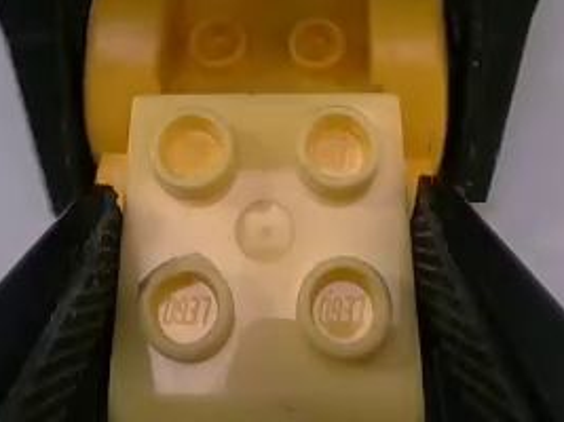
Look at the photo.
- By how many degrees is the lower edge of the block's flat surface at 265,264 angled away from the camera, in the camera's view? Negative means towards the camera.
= -9
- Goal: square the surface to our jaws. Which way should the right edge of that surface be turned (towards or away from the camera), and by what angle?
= 0 degrees
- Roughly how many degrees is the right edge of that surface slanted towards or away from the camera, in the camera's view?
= 0 degrees
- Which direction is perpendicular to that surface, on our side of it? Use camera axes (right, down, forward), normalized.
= [0.01, -0.21, -0.98]
